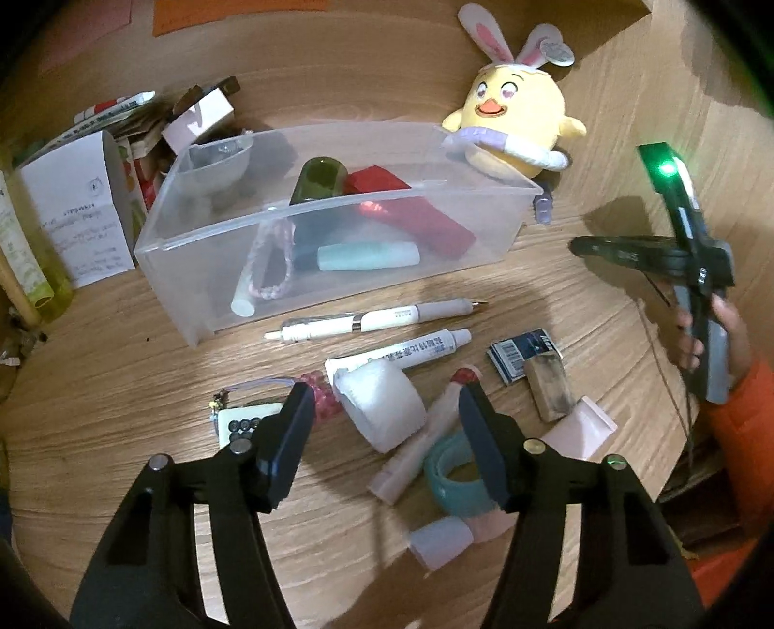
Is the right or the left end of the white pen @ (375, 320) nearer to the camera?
the left end
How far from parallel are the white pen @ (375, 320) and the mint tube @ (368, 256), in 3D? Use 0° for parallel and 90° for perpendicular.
15°
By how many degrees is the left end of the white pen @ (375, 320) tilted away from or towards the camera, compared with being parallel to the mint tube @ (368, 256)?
away from the camera by 15°
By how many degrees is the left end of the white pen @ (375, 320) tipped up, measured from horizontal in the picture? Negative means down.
-9
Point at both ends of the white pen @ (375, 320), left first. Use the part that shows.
(264, 336) and (485, 303)
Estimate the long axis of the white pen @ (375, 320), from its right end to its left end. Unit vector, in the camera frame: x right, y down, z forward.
x=-0.96, y=0.14, z=-0.22
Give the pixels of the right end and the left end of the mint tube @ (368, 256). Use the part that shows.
(420, 253) and (317, 260)
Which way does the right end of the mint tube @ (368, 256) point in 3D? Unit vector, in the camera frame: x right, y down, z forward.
x=0.87, y=-0.15, z=0.47
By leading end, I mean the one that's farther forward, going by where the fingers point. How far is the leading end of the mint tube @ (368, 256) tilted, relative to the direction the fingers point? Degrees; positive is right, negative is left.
61
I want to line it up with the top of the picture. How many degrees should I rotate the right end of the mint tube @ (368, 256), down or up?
turn it down by 4°
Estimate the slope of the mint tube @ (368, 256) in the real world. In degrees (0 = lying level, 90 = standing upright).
10°
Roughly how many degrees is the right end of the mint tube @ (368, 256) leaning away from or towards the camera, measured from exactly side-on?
away from the camera by 27°
